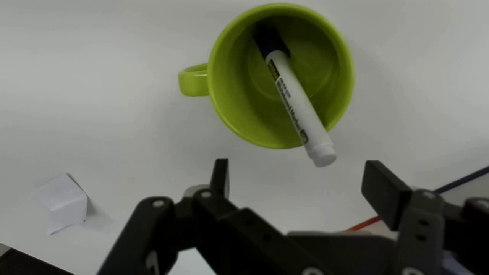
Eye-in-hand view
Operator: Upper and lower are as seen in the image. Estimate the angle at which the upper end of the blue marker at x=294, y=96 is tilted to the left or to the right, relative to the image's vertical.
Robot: 26 deg left
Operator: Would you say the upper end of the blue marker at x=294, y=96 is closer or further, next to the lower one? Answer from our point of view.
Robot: further
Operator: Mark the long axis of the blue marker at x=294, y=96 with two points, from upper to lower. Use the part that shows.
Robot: x=260, y=25 and x=327, y=165
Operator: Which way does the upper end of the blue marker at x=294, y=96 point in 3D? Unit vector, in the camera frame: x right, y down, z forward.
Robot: x=-0.20, y=-0.75, z=0.64
